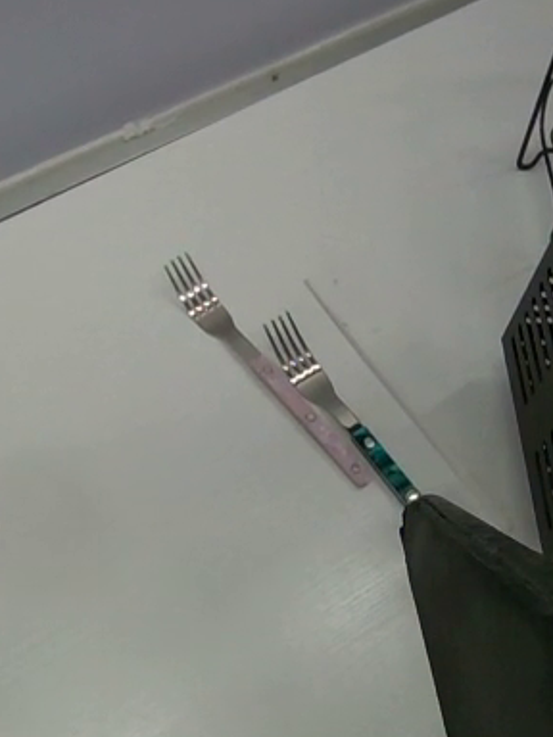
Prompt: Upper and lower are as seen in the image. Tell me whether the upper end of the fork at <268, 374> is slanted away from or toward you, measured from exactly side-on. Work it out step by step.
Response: Ends: upper <165, 266>; lower <371, 481>
Axis, lower to upper (right, down, forward): [-0.65, -0.67, 0.35]
Result: away from me

